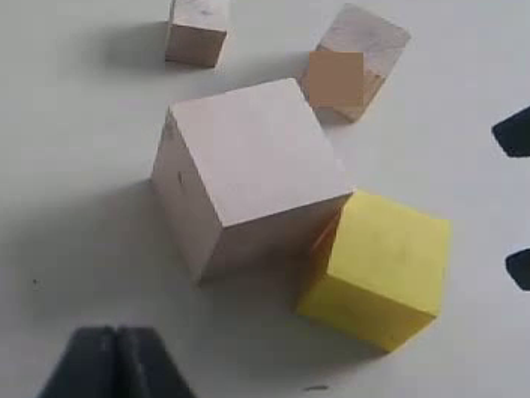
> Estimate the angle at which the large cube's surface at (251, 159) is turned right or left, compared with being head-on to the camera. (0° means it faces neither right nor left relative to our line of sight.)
18 deg right
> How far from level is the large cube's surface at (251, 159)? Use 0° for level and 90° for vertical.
1 deg
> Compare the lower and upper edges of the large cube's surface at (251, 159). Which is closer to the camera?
lower
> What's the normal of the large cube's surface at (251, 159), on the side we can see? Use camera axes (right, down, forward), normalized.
(0.28, -0.48, -0.83)
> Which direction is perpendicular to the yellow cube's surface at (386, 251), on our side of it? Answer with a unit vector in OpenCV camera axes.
(0.24, -0.48, -0.84)
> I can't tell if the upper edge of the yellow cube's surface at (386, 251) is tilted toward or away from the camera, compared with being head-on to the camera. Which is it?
away
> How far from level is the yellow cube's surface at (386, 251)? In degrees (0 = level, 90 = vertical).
1 deg
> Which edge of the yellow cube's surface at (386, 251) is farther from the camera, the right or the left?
right
